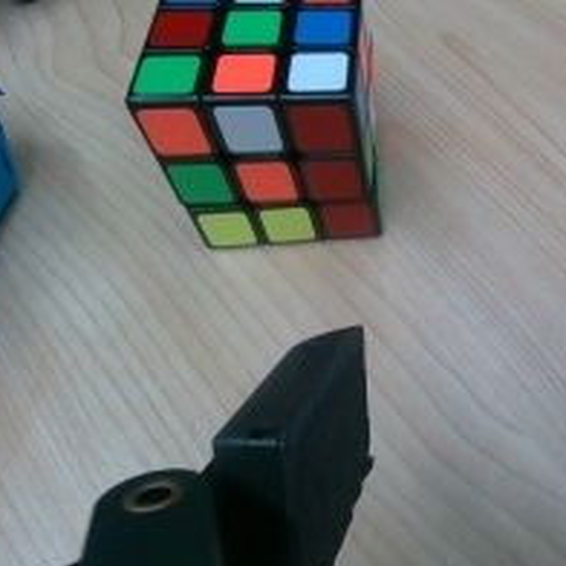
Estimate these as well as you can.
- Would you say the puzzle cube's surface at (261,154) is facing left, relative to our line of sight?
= Yes
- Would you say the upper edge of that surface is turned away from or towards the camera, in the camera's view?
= Towards
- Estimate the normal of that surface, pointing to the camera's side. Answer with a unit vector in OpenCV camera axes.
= (-0.09, 0.81, -0.59)
